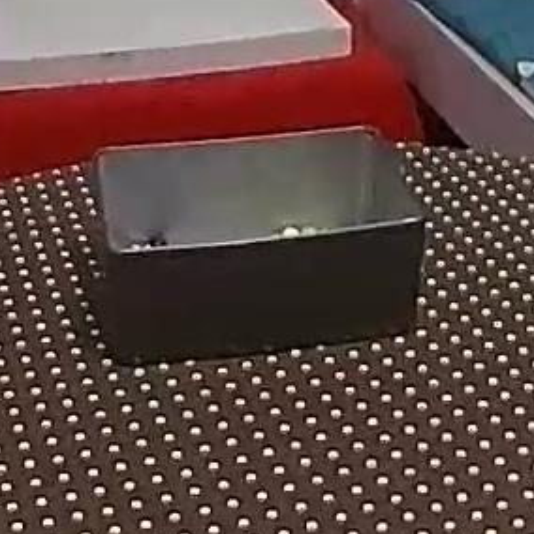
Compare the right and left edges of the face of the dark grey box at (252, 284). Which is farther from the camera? the right edge
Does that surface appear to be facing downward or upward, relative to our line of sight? downward
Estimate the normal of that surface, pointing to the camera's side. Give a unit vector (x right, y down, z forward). (0.20, 0.58, -0.79)
